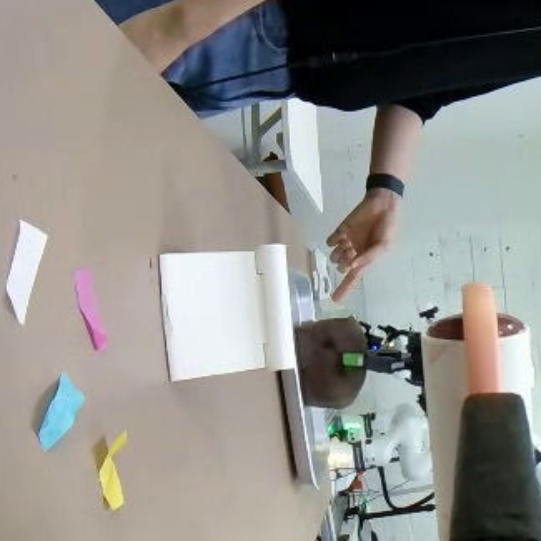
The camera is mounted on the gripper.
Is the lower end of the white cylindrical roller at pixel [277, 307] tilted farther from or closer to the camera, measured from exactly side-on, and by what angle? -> 3° closer to the camera
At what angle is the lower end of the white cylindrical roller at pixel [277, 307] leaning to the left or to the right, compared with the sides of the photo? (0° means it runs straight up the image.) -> 6° to the right
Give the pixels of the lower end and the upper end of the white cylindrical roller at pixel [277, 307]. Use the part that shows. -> [284, 369] and [271, 244]
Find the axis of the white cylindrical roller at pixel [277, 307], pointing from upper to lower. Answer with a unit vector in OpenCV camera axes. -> [0.11, 0.99, -0.10]
